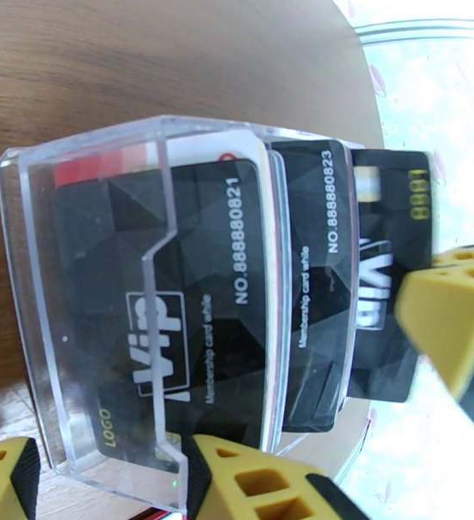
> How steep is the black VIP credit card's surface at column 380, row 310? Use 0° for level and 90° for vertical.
66°
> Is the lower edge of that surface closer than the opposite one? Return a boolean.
False
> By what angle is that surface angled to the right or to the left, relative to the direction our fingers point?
30° left
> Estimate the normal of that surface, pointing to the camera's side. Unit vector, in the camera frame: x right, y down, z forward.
(-0.19, 0.19, -0.96)
